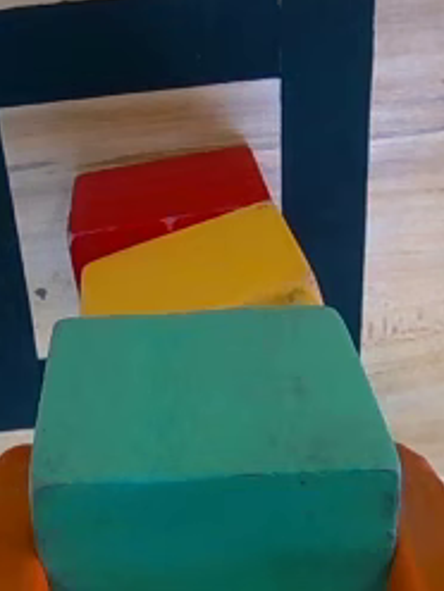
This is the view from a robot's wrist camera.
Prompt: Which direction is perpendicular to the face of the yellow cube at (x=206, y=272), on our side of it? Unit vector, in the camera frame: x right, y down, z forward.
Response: (-0.20, -0.83, -0.52)

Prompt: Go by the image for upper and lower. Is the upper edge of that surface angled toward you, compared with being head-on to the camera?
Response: No

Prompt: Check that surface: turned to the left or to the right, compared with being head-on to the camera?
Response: Left

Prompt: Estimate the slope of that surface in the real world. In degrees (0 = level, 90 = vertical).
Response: 83 degrees

